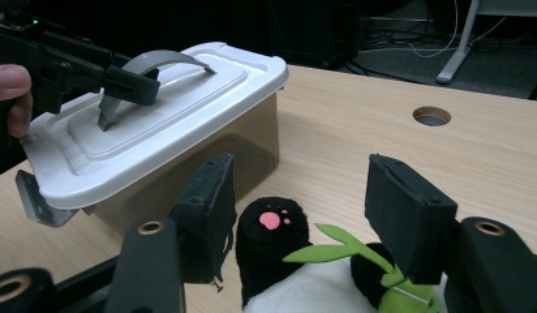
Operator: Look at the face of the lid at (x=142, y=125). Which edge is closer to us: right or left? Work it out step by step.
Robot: Normal (right, down, forward): [-0.16, -0.72, -0.67]
Result: the right edge
